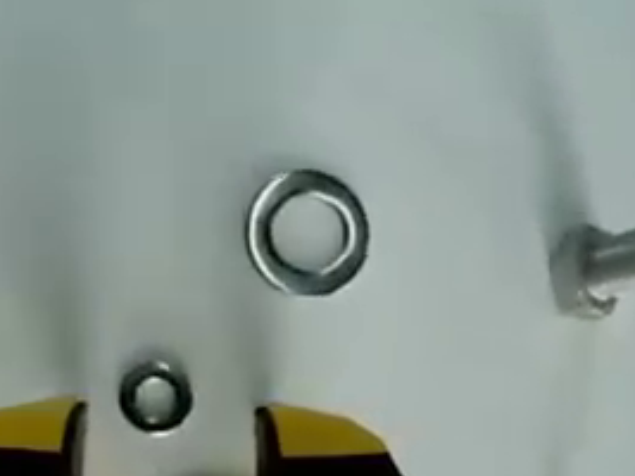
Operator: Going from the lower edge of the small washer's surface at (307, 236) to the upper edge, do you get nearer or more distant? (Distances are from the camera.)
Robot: More distant
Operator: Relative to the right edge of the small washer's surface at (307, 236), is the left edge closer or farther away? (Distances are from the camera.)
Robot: Closer
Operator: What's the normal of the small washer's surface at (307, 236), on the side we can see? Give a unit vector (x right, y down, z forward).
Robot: (0.29, -0.18, -0.94)
